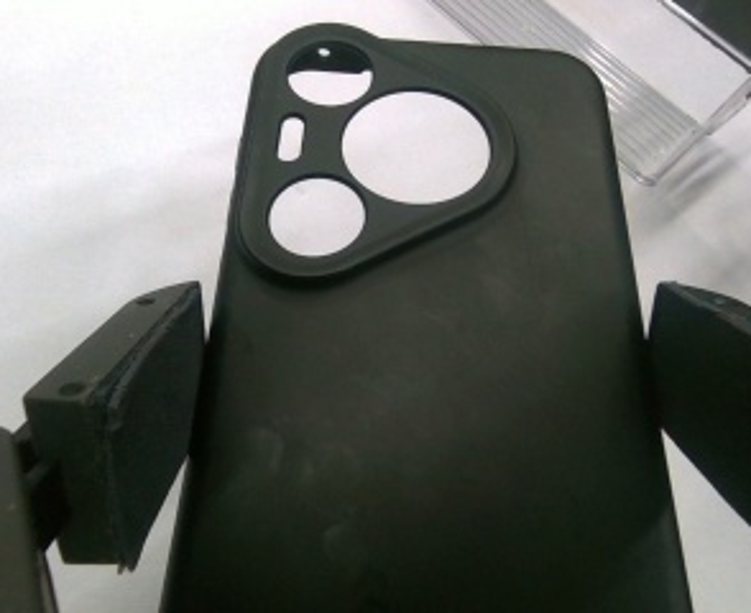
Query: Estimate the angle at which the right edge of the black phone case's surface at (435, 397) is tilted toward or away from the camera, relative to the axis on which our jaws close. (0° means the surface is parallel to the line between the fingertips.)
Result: 2 degrees away from the camera
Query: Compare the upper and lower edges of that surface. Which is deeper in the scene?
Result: the upper edge
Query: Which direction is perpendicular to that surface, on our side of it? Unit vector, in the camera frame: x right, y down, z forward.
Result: (0.05, -0.35, -0.93)
